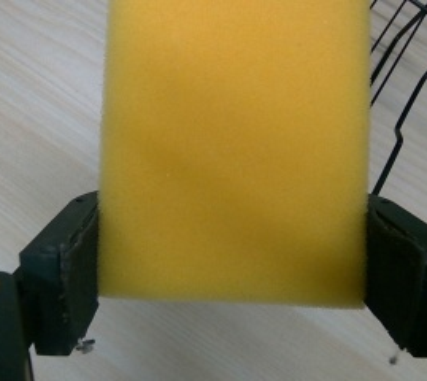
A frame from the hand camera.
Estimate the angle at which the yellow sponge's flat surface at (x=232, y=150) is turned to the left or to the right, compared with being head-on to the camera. To the right by 5°
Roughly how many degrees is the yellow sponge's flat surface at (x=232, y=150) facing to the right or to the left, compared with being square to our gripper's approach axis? To the left by 1°
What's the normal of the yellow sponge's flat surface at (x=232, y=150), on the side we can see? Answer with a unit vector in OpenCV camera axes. (0.03, 0.00, -1.00)
